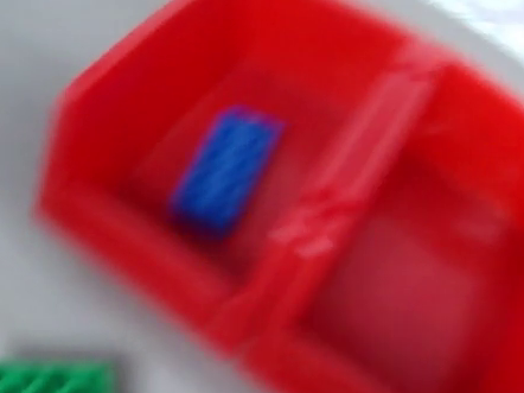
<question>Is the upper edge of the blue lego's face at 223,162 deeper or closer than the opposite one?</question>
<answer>Deeper.</answer>
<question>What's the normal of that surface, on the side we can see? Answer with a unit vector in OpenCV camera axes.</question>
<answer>[0.08, -0.49, -0.87]</answer>
